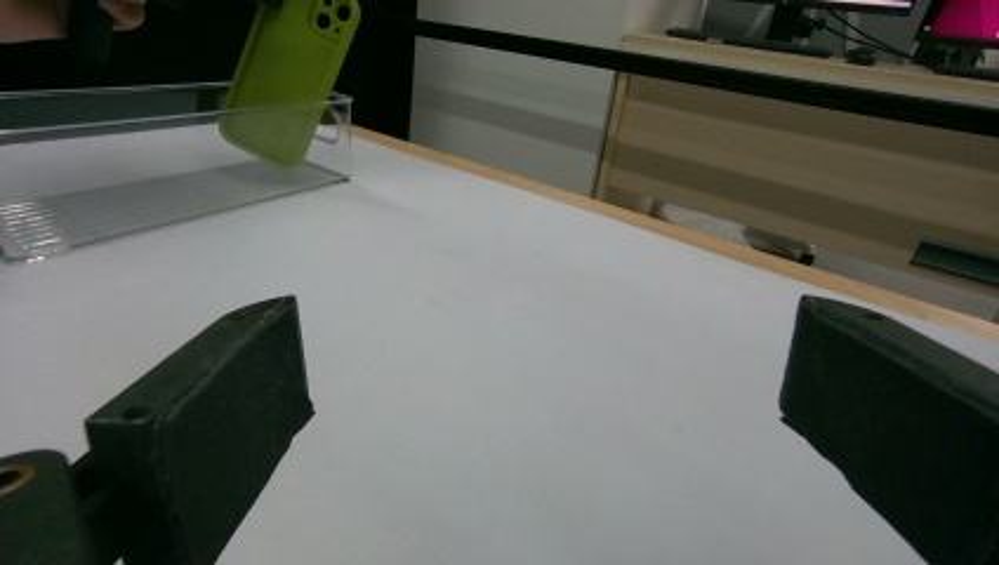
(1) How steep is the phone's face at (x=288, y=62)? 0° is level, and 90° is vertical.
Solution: 76 degrees
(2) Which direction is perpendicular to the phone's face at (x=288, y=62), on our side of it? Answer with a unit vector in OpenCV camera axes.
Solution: x=-0.06, y=0.24, z=-0.97
